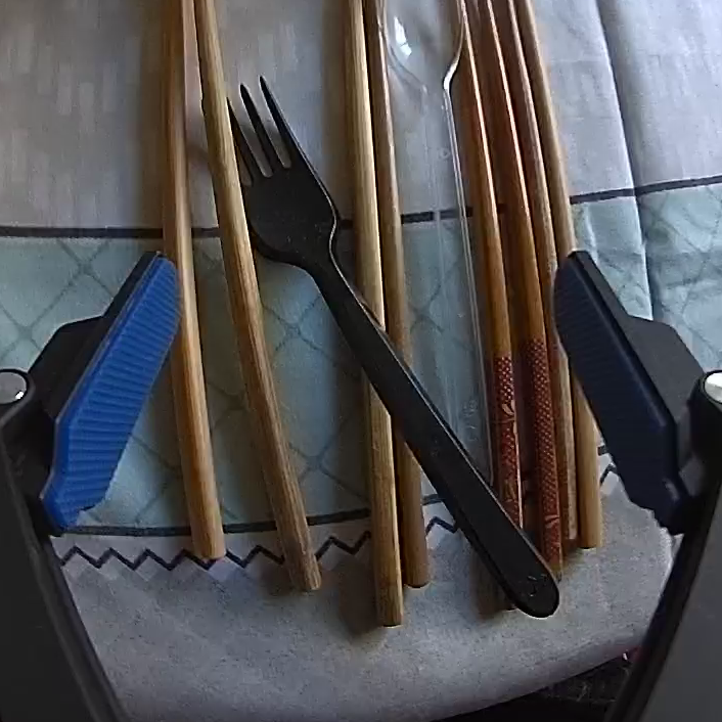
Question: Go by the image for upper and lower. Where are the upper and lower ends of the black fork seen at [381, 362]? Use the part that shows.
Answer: [229, 92] and [547, 615]

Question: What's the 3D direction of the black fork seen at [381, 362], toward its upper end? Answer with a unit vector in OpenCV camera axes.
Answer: x=-0.49, y=-0.86, z=0.14

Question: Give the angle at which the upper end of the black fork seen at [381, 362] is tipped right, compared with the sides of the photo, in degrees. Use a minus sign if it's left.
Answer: -31

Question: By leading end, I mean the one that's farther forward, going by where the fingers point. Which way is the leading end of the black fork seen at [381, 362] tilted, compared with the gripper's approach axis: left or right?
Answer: left

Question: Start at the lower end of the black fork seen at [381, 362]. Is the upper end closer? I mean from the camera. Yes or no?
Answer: no

